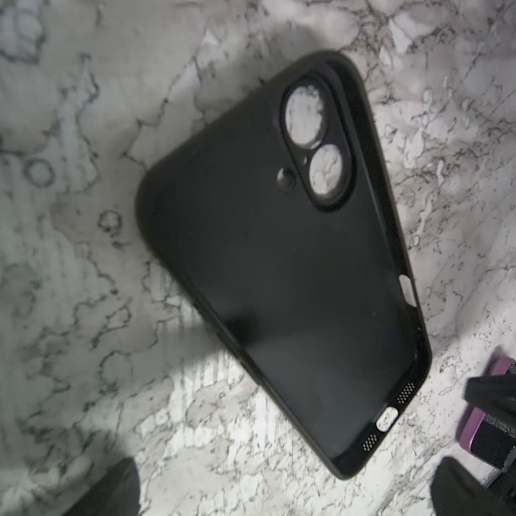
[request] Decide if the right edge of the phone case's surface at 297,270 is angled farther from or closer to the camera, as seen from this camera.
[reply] Farther
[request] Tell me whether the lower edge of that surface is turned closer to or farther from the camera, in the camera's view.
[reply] Farther
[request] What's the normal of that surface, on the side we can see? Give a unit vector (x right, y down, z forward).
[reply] (0.52, 0.20, -0.83)
